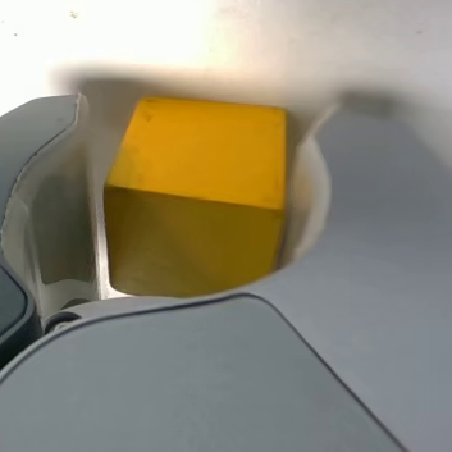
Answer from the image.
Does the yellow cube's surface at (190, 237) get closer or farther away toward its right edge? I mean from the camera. Closer.
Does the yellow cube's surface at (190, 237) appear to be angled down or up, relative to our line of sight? Down.
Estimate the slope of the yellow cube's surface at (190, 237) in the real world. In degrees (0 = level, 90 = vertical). 7°.
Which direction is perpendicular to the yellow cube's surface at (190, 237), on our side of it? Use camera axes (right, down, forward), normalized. (-0.11, 0.61, -0.79)
